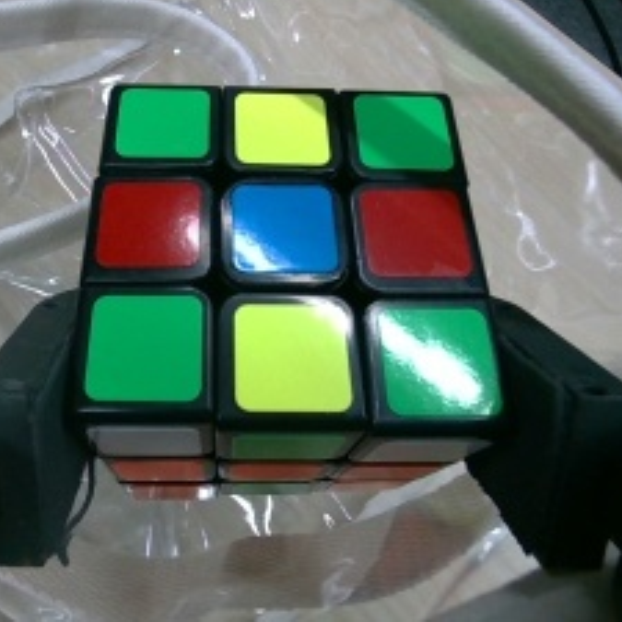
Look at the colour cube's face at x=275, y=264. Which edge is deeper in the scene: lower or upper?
upper
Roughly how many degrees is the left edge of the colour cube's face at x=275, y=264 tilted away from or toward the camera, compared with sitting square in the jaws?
1 degree toward
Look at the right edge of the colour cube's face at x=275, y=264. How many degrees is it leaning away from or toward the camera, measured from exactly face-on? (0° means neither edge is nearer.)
7 degrees away
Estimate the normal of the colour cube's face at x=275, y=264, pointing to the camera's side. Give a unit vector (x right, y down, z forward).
[0.16, -0.39, -0.91]
